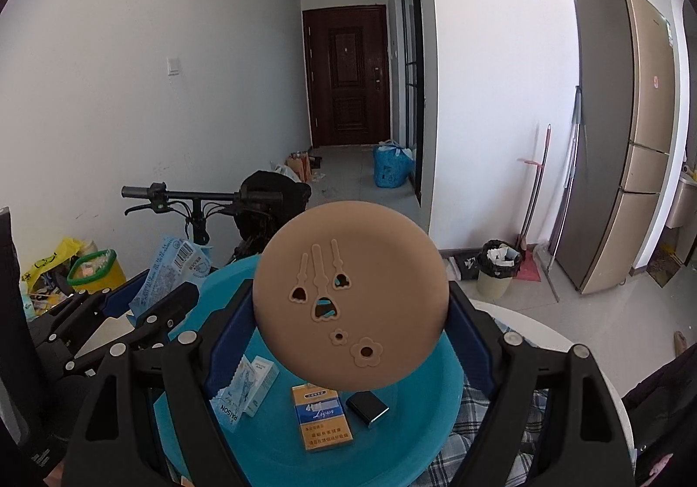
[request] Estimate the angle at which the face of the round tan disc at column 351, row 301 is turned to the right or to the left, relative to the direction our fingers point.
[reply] 4° left
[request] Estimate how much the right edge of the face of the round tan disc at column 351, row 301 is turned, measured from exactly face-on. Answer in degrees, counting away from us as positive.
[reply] -3
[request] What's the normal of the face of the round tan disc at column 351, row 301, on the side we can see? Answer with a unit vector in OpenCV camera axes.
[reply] [-0.06, 0.01, -1.00]
